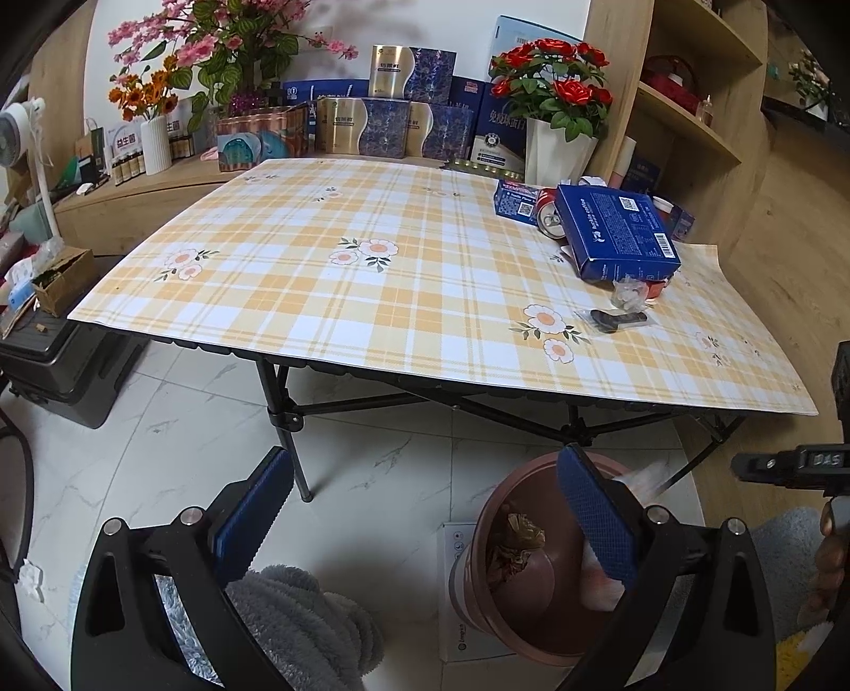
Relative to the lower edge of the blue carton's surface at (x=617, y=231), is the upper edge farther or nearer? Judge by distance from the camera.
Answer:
farther
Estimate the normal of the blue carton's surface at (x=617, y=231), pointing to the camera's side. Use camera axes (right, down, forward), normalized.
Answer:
(0.01, -0.33, -0.94)
